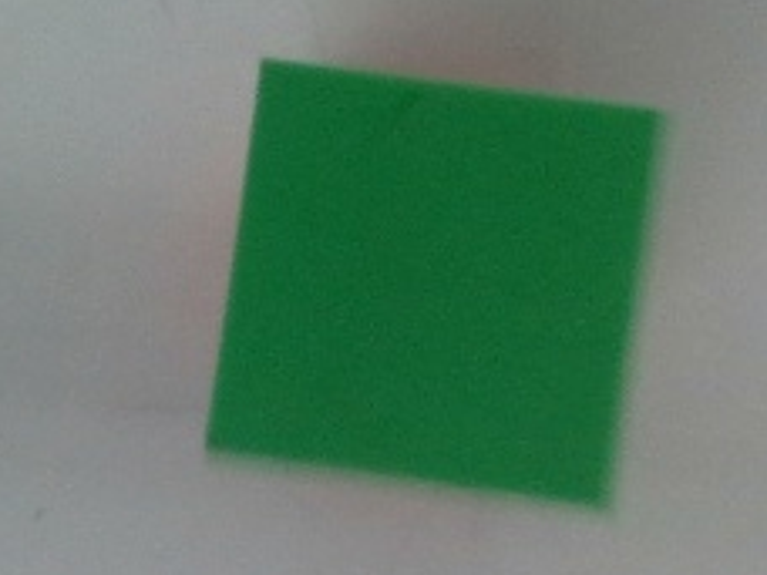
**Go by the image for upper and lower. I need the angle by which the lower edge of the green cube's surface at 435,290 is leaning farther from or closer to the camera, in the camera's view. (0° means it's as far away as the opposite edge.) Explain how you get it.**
Normal (right, down, forward): (0.07, 0.10, -0.99)
Result: farther from the camera by 6 degrees

